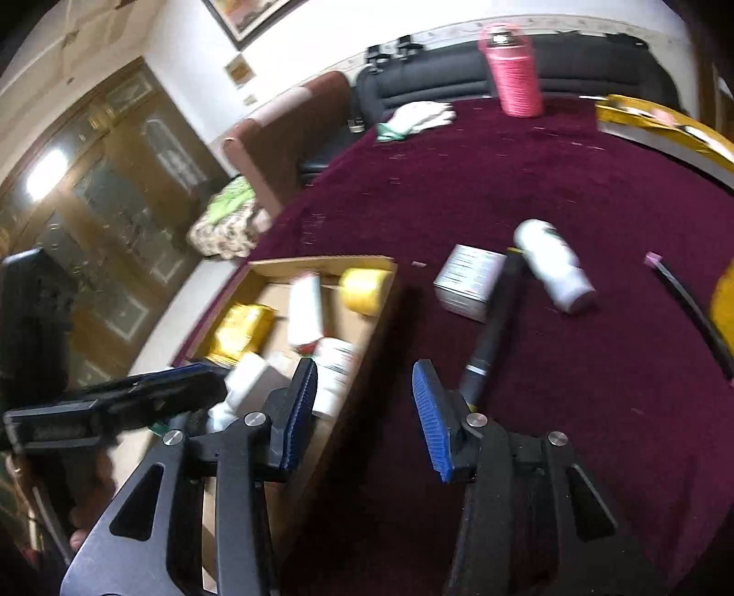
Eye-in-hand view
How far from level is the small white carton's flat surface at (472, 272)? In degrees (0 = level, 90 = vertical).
1°
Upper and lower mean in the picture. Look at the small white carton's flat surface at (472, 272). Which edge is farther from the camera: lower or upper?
the upper edge
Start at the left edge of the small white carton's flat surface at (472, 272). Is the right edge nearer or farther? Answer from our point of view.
nearer
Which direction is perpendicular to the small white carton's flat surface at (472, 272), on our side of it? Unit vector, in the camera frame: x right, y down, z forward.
[-0.40, -0.57, -0.71]
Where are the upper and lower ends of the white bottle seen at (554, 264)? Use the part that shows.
(523, 220) and (582, 311)
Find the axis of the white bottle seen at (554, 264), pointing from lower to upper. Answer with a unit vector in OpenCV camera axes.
[-0.13, -0.79, 0.60]
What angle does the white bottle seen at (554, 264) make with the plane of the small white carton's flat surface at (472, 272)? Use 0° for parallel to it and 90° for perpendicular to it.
5°
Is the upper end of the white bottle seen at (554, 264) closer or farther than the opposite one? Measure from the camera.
farther
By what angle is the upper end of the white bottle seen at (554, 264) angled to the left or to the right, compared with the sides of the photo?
to the left by 33°
